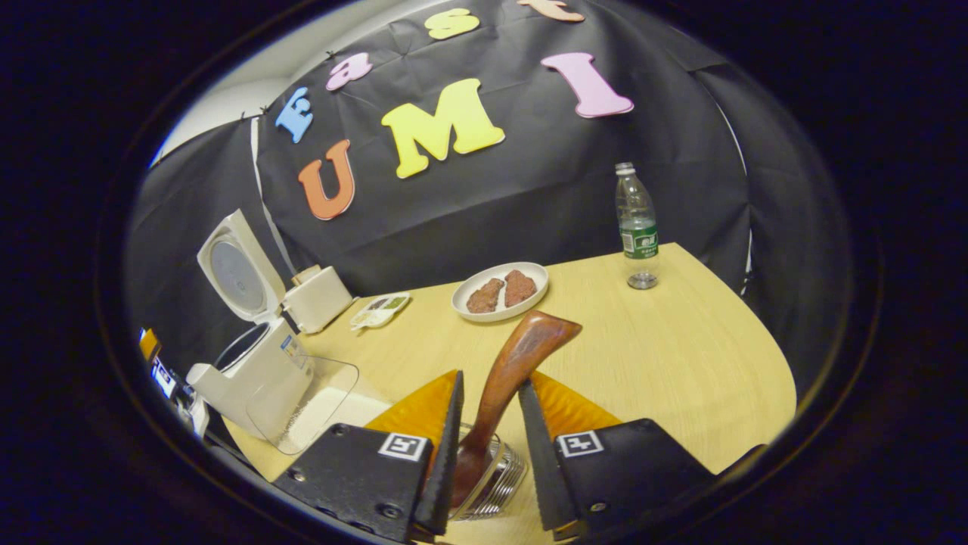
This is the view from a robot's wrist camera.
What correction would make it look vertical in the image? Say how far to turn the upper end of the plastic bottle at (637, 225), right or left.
turn it 8 deg right
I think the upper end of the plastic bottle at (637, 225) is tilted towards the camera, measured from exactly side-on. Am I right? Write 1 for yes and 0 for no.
1
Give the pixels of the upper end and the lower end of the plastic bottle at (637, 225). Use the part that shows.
(624, 162) and (641, 288)
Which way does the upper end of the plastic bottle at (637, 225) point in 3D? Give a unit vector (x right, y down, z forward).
[-0.28, -0.90, -0.32]
